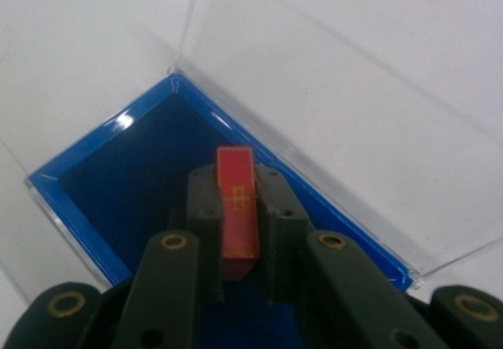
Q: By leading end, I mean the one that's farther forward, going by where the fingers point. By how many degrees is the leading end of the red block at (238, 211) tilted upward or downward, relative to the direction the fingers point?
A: up by 46°
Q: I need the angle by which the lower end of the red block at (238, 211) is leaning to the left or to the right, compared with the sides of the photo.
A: right by 4°
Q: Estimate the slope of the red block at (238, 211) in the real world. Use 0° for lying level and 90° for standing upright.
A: 2°
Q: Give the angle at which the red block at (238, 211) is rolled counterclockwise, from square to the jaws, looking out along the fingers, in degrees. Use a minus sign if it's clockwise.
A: 2
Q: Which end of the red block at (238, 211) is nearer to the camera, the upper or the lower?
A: lower
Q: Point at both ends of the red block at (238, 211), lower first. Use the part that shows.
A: (243, 279) and (233, 146)
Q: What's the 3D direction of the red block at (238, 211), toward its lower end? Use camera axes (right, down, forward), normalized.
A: (0.09, 0.90, -0.42)
